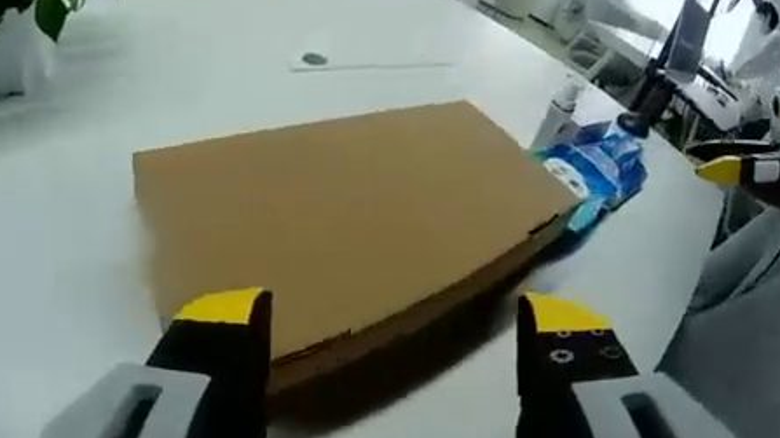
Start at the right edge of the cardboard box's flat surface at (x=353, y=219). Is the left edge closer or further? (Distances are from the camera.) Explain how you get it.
Normal (right, down, forward): (0.19, -0.65, -0.73)
Result: closer
